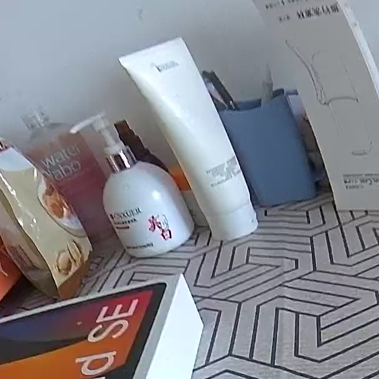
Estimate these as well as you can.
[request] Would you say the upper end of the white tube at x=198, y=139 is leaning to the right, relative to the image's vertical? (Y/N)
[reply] N
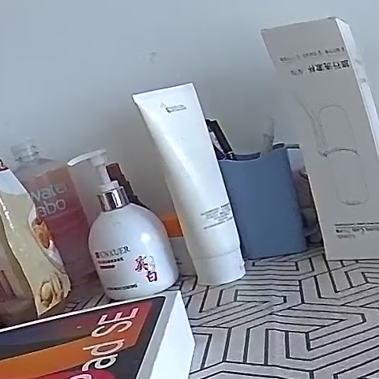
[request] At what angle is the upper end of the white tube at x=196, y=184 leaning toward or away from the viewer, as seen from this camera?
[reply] 4 degrees toward the viewer.
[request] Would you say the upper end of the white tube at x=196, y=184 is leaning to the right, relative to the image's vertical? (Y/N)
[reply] N
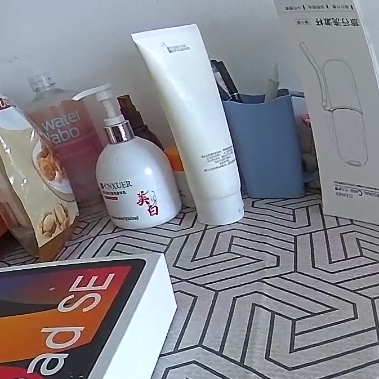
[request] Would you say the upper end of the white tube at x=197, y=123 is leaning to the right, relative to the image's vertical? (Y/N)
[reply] N
